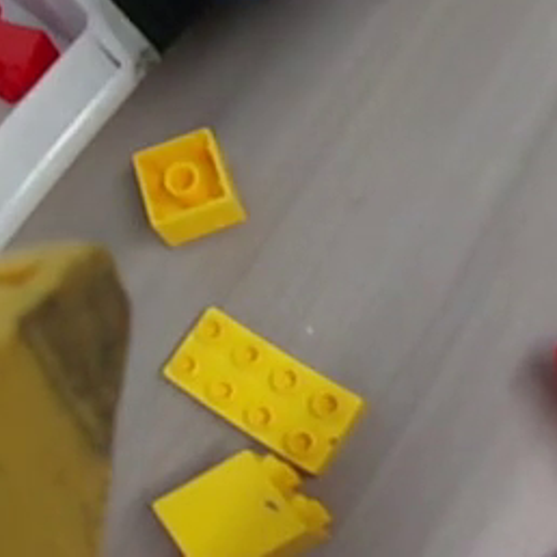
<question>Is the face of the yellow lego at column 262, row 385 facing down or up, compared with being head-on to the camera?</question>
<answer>Up.</answer>
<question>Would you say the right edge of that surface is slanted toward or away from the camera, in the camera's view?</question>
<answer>Toward.</answer>
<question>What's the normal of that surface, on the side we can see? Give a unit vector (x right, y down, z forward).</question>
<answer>x=-0.24, y=-0.35, z=-0.90</answer>
